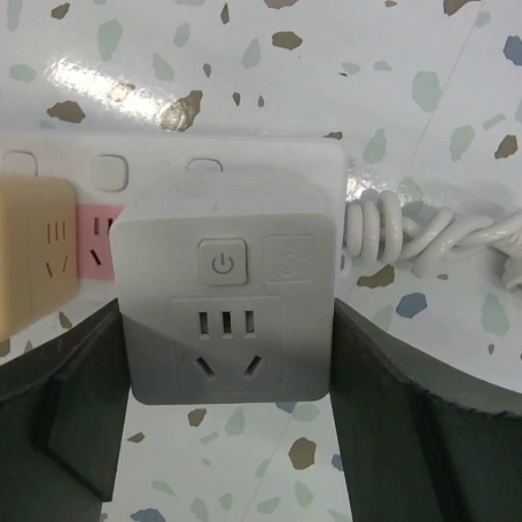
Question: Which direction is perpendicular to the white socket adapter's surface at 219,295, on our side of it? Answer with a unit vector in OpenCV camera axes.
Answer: [0.05, 0.30, -0.95]

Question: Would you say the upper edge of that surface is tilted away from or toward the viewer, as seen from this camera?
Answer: Toward.

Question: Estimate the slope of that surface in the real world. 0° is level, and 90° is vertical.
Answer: 9 degrees.

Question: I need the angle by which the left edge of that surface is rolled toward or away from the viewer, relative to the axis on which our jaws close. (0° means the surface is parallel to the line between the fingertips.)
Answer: 0 degrees.

